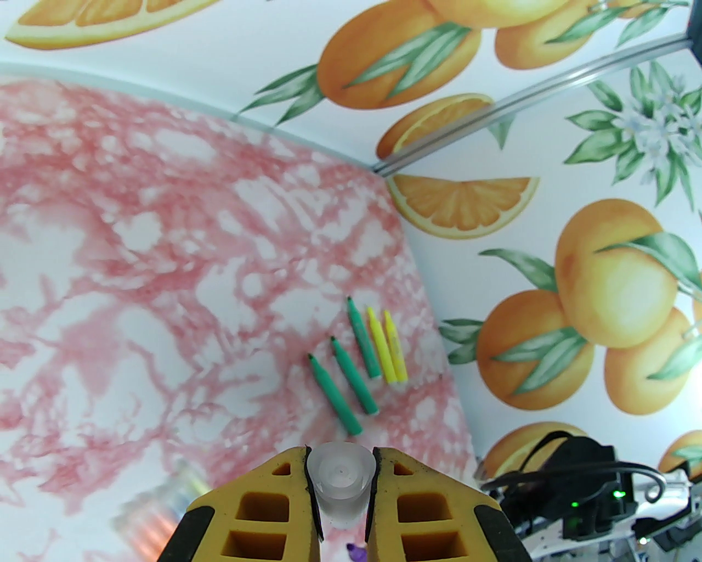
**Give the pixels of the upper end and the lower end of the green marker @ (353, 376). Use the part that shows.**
(331, 337) and (374, 414)

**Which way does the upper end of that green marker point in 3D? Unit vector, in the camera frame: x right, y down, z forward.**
(-0.47, -0.88, -0.07)

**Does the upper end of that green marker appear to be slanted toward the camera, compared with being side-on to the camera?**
yes

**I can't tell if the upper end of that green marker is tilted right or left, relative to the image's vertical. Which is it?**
left

